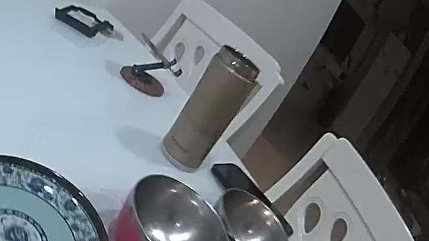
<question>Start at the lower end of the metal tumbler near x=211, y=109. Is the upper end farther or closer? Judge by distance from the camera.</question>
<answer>Closer</answer>
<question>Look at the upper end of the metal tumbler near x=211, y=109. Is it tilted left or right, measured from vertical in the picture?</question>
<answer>Right</answer>
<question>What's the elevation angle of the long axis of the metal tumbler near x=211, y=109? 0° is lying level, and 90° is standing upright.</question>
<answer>88°</answer>
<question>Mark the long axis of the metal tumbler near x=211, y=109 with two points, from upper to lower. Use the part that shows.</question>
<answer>x=242, y=54 and x=177, y=163</answer>
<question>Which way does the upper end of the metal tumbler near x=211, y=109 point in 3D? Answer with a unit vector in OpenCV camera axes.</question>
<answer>[0.53, -0.78, -0.32]</answer>
